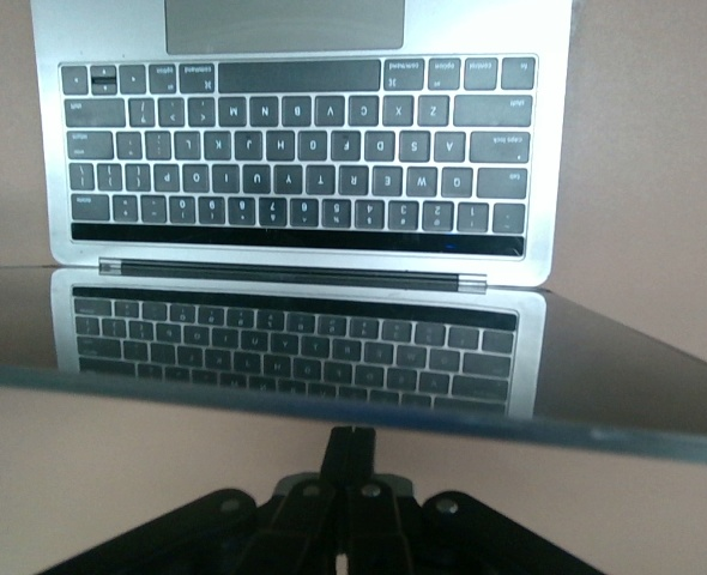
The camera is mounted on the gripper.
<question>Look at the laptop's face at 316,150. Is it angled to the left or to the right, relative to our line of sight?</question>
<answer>left</answer>
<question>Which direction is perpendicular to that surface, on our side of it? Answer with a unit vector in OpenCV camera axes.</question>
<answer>x=-0.22, y=0.14, z=-0.97</answer>
